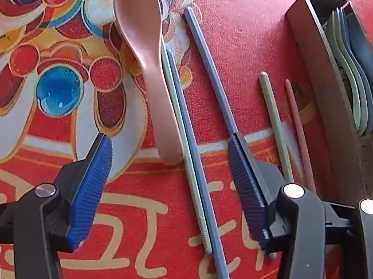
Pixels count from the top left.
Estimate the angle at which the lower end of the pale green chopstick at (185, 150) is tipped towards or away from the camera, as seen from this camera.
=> 7 deg towards the camera
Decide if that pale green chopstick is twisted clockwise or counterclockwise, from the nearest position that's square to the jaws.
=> counterclockwise
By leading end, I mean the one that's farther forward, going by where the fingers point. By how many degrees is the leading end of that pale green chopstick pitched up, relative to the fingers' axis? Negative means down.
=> 50
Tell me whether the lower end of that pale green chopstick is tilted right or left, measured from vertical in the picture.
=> right
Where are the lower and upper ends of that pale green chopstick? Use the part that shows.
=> (209, 254) and (161, 44)
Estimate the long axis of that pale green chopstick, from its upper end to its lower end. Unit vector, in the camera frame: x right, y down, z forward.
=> [0.22, 0.96, -0.14]
